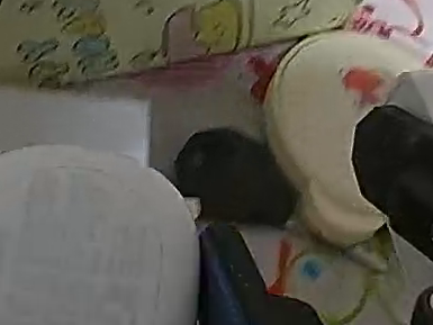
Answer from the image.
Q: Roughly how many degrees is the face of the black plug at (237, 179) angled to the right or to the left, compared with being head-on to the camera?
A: 16° right.
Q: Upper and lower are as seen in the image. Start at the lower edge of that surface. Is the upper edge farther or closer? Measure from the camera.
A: Farther.
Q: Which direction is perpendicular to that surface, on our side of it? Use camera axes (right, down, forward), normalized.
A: [0.23, -0.42, -0.88]
